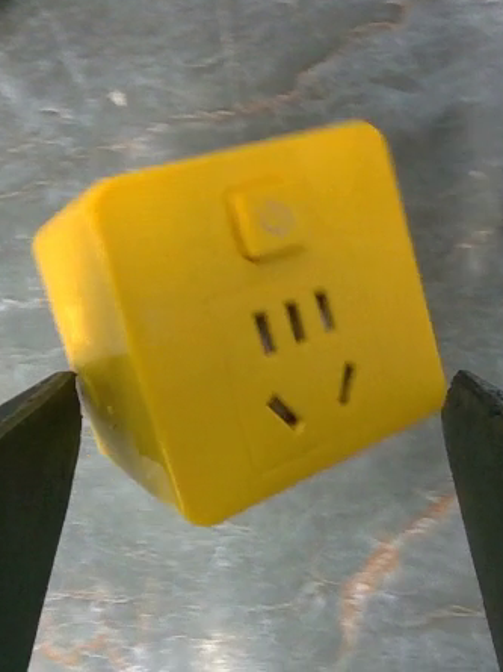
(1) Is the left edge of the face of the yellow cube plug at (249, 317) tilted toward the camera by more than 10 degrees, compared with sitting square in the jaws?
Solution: yes
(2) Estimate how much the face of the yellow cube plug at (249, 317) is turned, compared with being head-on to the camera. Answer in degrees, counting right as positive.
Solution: 21
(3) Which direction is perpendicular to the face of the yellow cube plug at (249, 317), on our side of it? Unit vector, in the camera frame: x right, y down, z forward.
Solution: [0.36, 0.02, -0.93]
